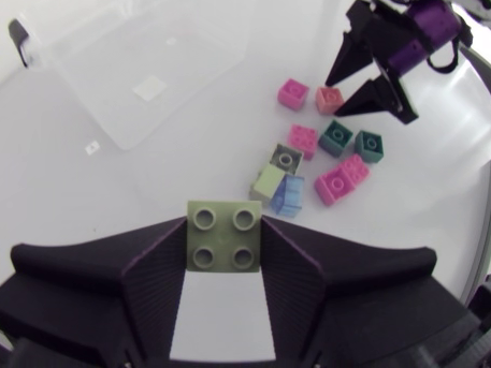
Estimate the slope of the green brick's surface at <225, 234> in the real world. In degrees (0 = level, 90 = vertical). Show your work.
Normal (right, down, forward): (0.09, -0.17, -0.98)
Up: (0.07, -0.39, -0.92)
Result: 13°
